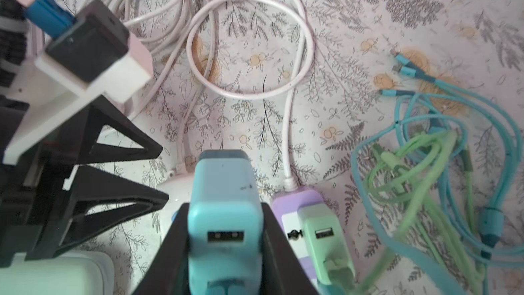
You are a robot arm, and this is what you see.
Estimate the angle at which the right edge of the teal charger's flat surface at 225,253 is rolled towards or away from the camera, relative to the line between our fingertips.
0 degrees

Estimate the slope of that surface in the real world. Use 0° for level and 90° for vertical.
27 degrees

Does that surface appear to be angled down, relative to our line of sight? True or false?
true

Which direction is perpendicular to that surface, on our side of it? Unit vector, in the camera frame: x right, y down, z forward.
[0.16, 0.38, -0.91]

